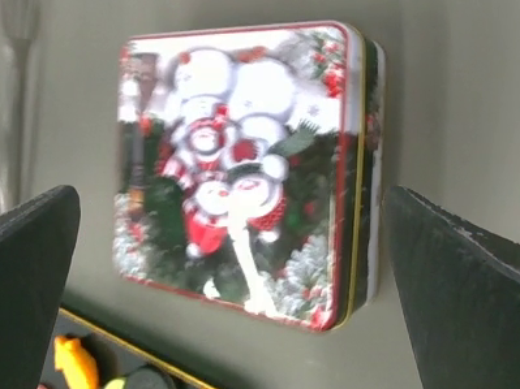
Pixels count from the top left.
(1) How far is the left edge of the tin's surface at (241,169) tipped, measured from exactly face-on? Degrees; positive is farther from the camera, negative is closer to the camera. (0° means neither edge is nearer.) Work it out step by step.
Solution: Normal (right, down, forward): x=-0.50, y=0.07, z=-0.86
Result: 32
